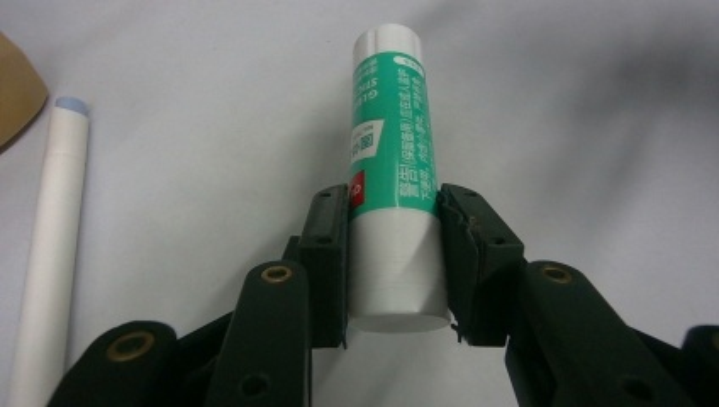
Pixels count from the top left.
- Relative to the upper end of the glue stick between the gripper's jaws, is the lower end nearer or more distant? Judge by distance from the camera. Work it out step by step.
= Ends: lower column 401, row 331; upper column 386, row 24
Axis, upper to lower (right, down, forward): x=0.00, y=0.90, z=-0.44
Result: Nearer.
